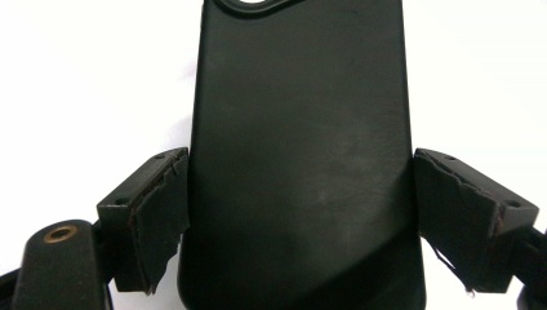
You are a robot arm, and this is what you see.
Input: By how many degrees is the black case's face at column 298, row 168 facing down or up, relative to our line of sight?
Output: 7° up
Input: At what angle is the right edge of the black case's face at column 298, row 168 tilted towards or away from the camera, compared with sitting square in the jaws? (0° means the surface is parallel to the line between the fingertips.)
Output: 3° towards
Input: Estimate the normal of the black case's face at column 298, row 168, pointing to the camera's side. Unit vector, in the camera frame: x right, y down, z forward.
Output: x=-0.05, y=-0.17, z=-0.98
